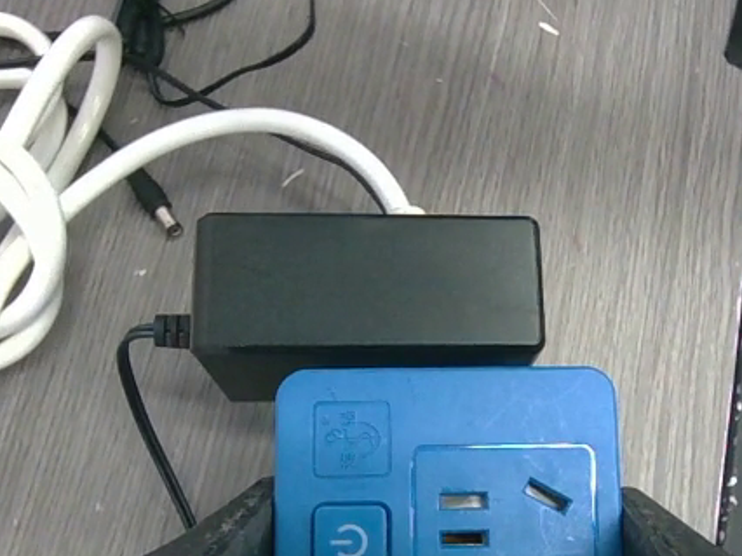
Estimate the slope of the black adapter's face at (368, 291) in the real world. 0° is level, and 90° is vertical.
4 degrees
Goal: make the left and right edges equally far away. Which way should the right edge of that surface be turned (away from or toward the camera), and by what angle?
turn it toward the camera by 1 degree
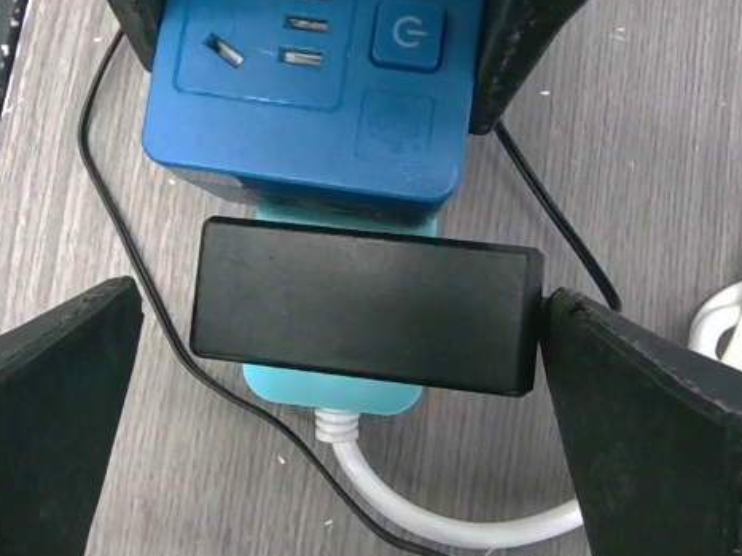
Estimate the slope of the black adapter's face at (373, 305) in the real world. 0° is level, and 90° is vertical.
7 degrees
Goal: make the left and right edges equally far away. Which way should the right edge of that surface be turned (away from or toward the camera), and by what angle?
turn it away from the camera by 2 degrees
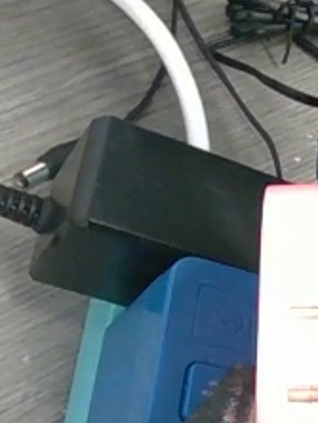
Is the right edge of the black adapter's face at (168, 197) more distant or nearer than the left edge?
more distant
